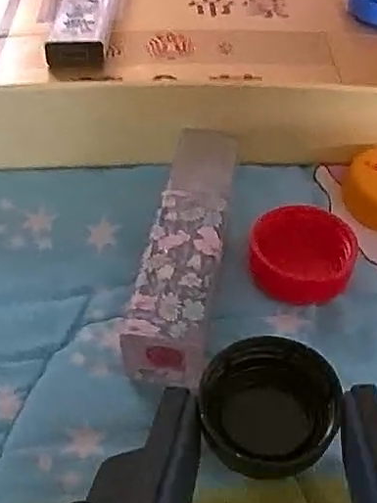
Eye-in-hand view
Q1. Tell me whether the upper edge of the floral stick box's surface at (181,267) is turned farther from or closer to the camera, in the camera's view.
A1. Farther

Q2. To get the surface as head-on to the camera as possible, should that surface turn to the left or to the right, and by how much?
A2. 0 degrees

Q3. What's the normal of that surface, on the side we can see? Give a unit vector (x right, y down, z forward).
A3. x=0.01, y=-0.67, z=-0.74

